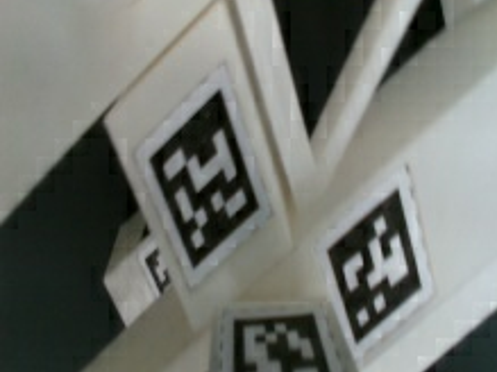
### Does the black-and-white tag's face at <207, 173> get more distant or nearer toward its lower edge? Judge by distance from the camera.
more distant

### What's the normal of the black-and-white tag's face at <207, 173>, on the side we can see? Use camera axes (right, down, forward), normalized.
[0.04, 0.36, -0.93]

